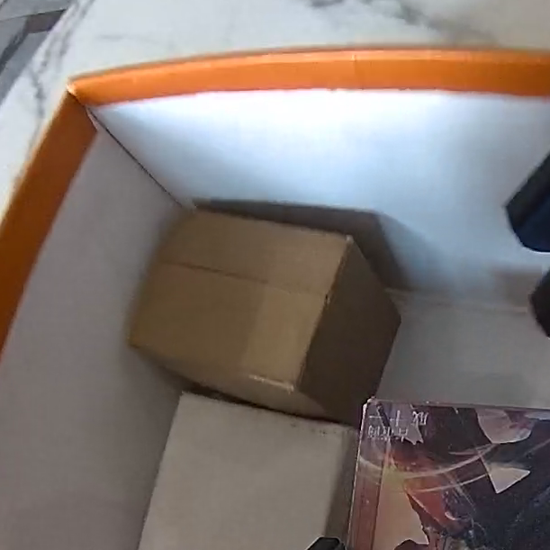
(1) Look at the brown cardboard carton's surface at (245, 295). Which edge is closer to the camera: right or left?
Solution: Right.
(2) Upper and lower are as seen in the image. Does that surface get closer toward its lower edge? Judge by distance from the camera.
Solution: Yes.
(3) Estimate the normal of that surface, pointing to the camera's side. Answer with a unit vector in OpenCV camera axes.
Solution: (-0.39, -0.36, -0.85)
